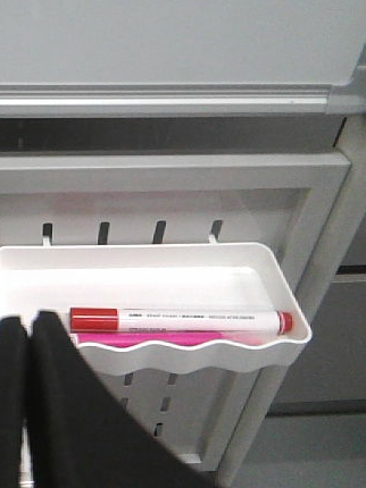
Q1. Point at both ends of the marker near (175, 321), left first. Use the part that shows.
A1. (69, 321) and (292, 321)

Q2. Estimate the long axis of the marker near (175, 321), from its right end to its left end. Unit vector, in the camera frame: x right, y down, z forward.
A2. x=-0.97, y=0.01, z=-0.26

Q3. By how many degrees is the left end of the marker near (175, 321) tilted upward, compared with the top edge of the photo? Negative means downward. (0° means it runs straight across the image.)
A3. 0

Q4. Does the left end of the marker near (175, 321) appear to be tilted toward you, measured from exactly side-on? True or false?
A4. true

